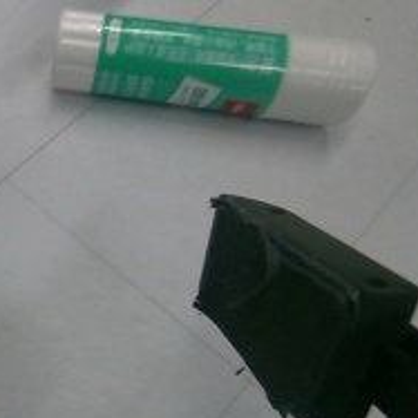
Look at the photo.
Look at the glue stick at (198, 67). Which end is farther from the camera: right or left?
the right end
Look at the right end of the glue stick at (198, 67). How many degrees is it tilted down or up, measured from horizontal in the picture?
down by 6°
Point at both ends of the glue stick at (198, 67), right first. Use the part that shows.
(368, 86) and (56, 51)
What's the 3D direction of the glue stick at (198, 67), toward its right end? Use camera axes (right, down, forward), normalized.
x=0.95, y=0.17, z=0.25
